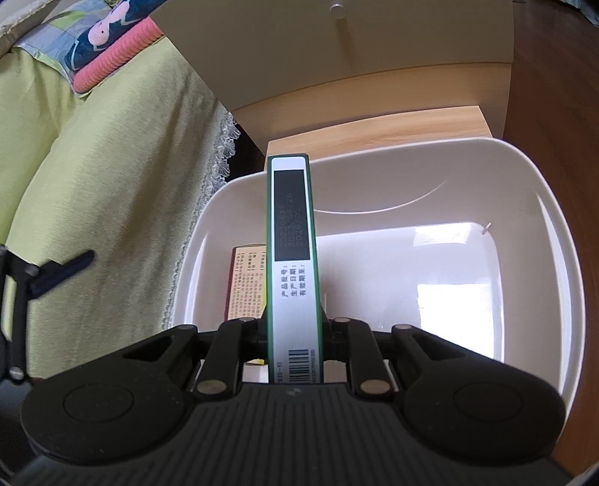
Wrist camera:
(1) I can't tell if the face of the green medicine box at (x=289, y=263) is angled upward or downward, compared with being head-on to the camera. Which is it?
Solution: upward
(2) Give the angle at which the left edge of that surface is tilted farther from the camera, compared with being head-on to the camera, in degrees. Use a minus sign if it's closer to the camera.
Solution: -1
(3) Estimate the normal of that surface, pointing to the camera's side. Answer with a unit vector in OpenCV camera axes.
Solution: (0.05, -0.36, -0.93)
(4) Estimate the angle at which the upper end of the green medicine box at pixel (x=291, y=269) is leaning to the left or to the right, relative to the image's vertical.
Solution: 1° to the left
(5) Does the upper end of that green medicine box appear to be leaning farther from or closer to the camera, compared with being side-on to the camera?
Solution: farther from the camera
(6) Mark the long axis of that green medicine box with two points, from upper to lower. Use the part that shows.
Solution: (x=290, y=154) and (x=293, y=384)
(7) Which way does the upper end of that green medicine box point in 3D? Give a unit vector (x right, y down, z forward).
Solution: (-0.02, -0.93, 0.36)
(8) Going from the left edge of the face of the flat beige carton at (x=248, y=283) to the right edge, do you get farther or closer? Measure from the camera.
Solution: closer
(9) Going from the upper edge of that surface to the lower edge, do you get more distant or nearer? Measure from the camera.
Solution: nearer
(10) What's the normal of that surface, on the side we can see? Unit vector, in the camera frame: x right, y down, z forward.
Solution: (-0.38, -0.34, -0.86)
